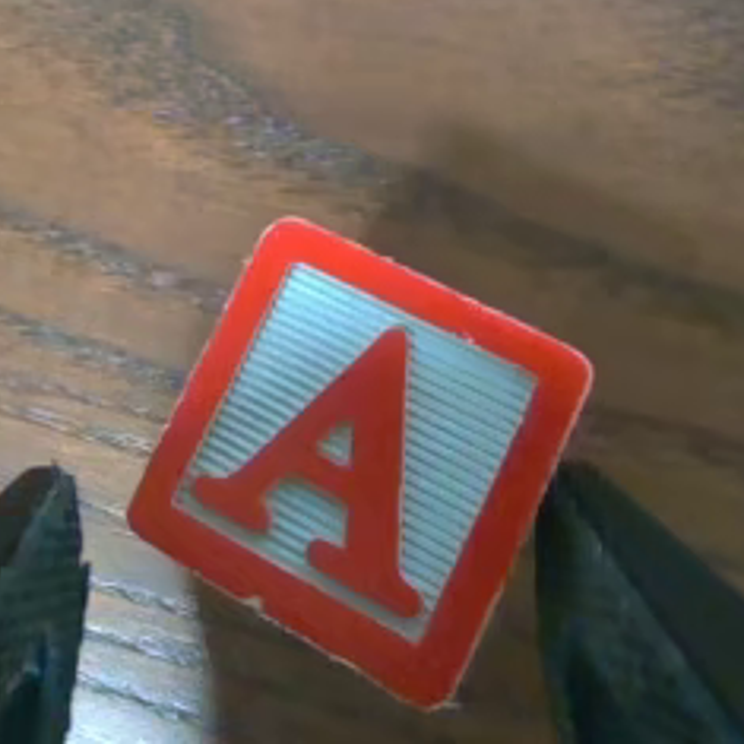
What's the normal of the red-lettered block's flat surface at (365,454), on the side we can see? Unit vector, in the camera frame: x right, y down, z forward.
(-0.10, -0.08, -0.99)
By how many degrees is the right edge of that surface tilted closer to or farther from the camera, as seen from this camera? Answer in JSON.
{"direction": "closer", "degrees": 6}
